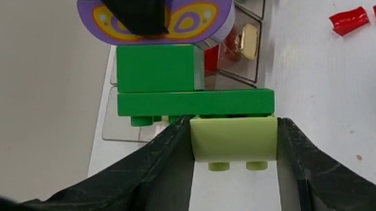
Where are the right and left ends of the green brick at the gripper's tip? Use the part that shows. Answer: (274, 102) and (117, 105)
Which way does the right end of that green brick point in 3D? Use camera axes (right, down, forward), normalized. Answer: (0.95, -0.01, -0.32)
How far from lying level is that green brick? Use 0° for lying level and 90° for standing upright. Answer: 30 degrees
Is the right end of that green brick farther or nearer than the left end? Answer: nearer
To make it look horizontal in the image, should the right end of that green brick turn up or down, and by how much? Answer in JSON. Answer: {"turn": "down", "degrees": 1}
